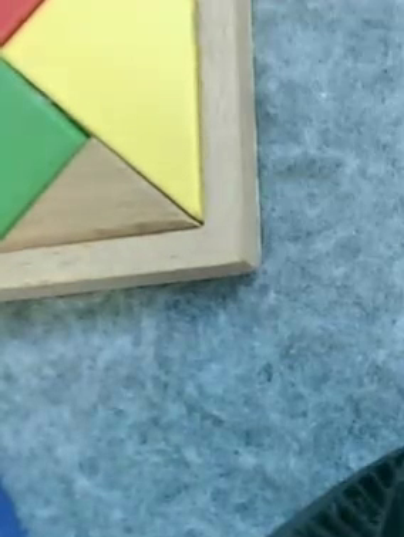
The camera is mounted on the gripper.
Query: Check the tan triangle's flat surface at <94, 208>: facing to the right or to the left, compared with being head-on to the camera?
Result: To the left
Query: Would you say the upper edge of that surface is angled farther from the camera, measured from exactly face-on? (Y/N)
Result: Y
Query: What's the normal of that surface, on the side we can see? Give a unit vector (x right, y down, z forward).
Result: x=-0.45, y=-0.23, z=-0.86
